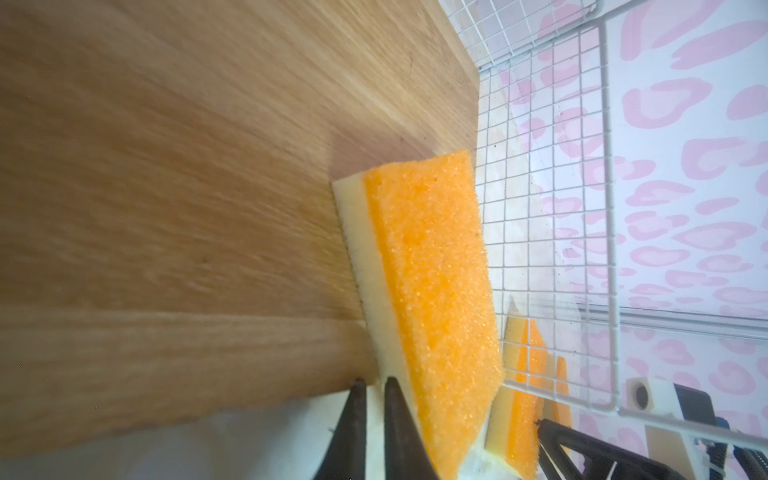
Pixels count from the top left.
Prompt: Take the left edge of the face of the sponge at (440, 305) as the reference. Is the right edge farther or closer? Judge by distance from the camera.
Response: farther

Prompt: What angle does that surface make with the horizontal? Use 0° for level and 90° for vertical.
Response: 4 degrees

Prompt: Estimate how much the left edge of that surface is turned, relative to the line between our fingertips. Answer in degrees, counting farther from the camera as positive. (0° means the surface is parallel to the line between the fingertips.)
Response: -44

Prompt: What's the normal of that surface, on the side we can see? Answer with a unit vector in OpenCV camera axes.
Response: x=0.73, y=-0.10, z=-0.67

